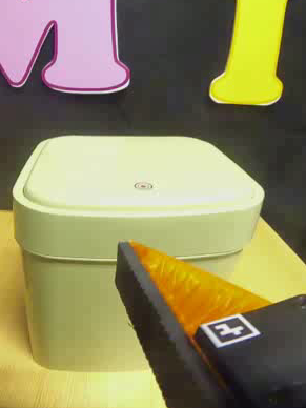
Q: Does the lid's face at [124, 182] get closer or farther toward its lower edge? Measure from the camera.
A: closer
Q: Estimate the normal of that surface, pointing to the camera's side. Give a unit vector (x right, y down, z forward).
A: x=0.10, y=-0.87, z=-0.47
